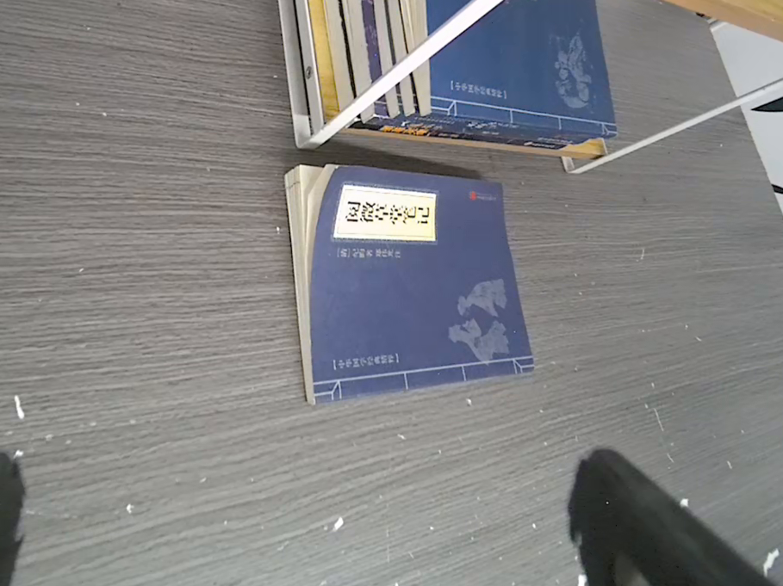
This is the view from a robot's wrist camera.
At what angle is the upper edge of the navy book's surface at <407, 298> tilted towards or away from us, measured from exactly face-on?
5° away
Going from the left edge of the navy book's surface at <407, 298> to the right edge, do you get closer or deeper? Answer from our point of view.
deeper
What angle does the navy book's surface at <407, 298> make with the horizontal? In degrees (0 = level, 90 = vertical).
7°
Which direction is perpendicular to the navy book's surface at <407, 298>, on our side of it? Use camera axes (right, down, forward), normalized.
(0.65, -0.07, -0.75)
